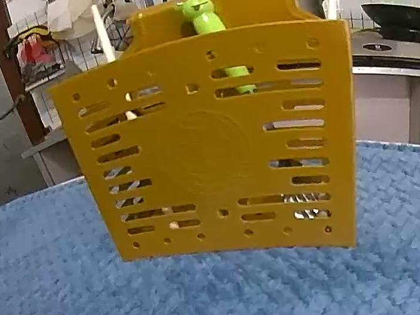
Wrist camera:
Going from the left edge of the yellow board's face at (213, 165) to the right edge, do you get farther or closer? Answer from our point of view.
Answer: Closer.
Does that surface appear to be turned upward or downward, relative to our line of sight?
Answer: Downward.
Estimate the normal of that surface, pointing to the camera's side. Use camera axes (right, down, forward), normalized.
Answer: x=-0.23, y=0.36, z=-0.91
